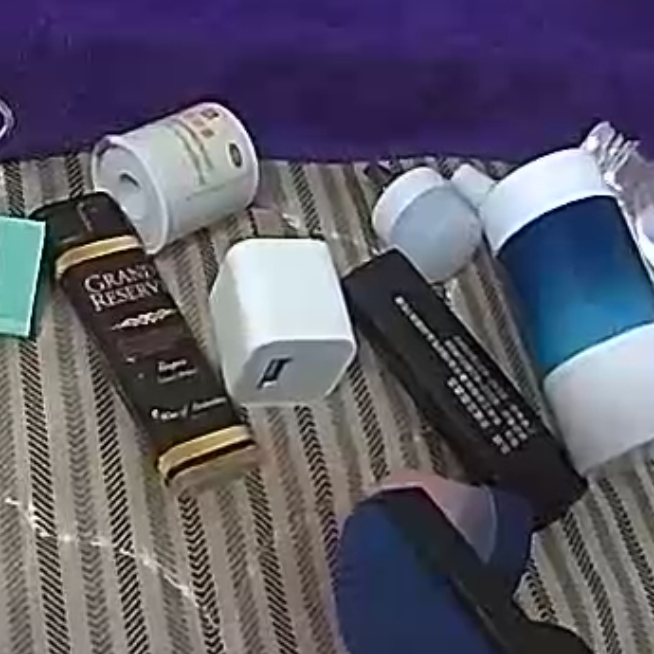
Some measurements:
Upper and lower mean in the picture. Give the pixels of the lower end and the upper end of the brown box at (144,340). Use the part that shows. (222,485) and (65,195)
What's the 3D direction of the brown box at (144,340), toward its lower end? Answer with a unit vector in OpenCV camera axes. (0.51, 0.78, -0.36)
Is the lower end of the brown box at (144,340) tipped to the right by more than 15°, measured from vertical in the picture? Yes
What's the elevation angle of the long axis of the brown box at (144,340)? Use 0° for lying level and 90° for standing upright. 1°
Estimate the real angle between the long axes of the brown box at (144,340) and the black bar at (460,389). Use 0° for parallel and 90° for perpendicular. 6°
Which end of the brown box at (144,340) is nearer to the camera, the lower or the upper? Lower
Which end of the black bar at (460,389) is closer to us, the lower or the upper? Lower
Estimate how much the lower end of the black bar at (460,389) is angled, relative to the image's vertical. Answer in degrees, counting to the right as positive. 38
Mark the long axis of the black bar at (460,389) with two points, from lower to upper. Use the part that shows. (559,518) and (356,262)
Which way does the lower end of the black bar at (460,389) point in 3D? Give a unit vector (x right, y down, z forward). (0.60, 0.74, -0.31)
